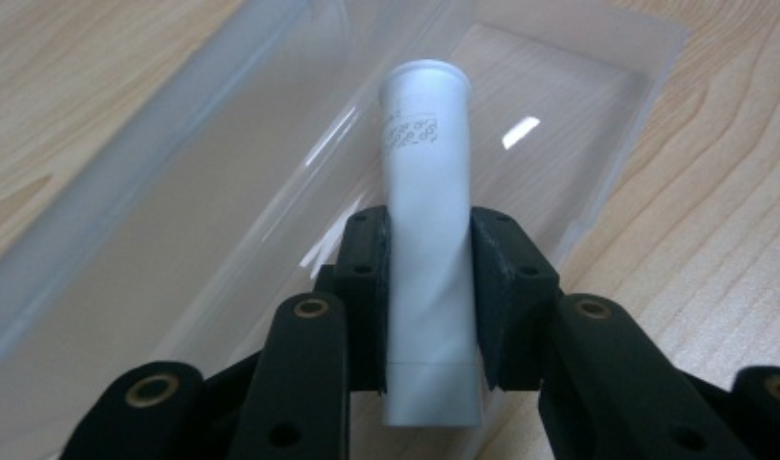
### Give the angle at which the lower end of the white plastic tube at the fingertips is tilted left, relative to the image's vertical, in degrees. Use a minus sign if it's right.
-2

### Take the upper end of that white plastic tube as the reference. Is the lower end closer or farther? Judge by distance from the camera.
closer

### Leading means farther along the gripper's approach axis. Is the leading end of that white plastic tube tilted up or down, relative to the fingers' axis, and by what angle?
up by 55°

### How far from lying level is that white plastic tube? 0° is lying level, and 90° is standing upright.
6°

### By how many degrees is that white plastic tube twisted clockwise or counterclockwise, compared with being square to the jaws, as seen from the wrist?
counterclockwise by 1°

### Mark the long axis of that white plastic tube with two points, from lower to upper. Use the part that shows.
column 436, row 425 and column 423, row 61

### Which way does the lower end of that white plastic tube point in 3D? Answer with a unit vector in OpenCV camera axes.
x=0.01, y=0.96, z=-0.29

